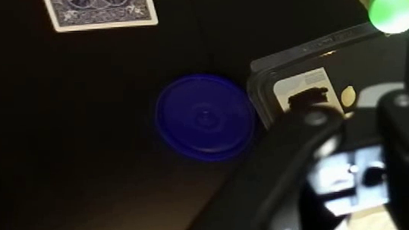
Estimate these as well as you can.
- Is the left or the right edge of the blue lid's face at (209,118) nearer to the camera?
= the right edge
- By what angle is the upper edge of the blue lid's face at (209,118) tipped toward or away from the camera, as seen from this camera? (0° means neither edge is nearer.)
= 34° toward the camera
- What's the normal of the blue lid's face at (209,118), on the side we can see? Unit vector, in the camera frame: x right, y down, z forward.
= x=-0.33, y=0.53, z=-0.78
